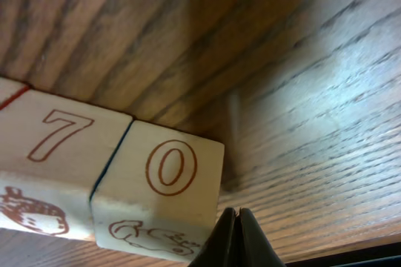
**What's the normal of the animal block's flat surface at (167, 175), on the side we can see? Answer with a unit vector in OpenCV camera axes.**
[0.17, -0.51, -0.84]

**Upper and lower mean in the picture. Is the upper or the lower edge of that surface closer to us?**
the lower edge

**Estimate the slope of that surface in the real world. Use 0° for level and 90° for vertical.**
77 degrees

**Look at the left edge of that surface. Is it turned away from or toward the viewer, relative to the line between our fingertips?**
toward the viewer

